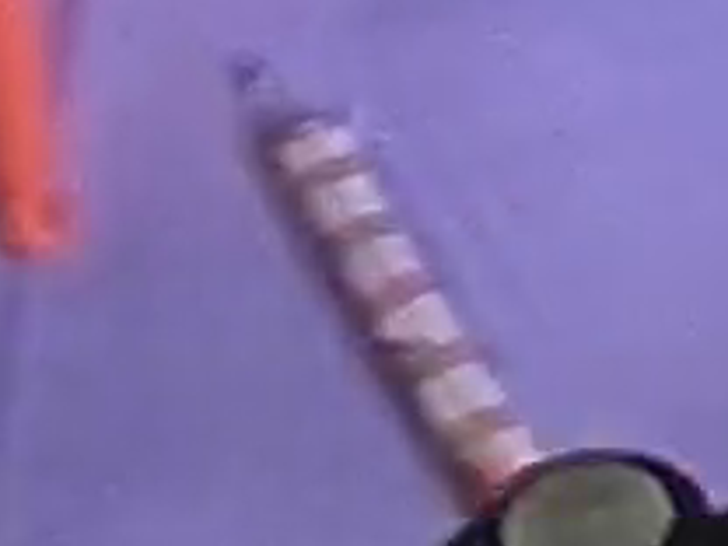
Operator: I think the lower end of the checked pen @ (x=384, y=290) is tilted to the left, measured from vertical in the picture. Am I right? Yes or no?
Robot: no
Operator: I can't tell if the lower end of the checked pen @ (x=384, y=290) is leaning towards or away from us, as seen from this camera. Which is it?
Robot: towards
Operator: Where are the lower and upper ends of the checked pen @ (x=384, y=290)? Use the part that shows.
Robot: (x=515, y=498) and (x=264, y=76)
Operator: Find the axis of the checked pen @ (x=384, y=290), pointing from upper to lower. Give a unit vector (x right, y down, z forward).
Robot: (0.45, 0.78, -0.43)
